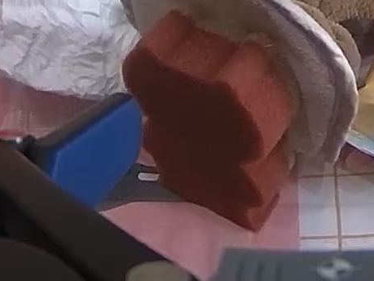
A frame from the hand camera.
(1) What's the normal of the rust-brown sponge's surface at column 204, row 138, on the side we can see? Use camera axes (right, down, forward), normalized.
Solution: [-0.52, 0.72, -0.46]
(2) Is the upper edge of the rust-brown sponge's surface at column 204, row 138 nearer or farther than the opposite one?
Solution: Nearer
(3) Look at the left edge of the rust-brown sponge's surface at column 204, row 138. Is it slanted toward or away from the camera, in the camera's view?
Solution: Away
